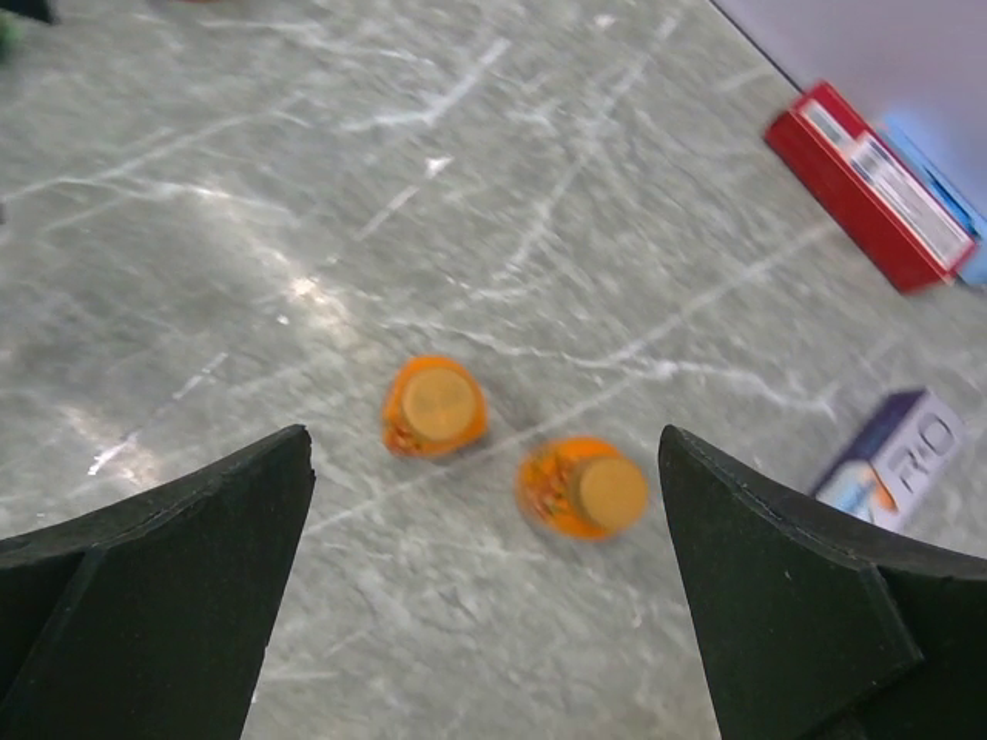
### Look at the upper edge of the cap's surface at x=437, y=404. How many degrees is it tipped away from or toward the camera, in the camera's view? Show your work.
Normal (right, down, forward): x=0.19, y=-0.14, z=-0.97
Result: away by 5 degrees

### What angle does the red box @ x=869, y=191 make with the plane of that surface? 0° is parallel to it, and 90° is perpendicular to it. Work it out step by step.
Ends: lower x=947, y=283; upper x=794, y=103
Axis, upper to lower (right, down, forward): x=0.66, y=0.75, z=0.01
Other normal: x=0.19, y=-0.14, z=-0.97
Result: 1 degree

